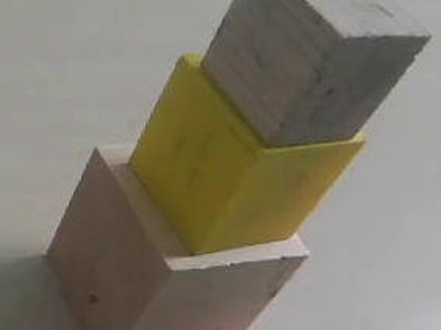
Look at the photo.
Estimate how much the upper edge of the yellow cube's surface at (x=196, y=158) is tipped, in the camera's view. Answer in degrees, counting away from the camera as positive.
-6

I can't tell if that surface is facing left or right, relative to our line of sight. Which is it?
left

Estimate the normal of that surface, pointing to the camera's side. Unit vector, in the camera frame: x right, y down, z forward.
x=-0.72, y=0.08, z=-0.69

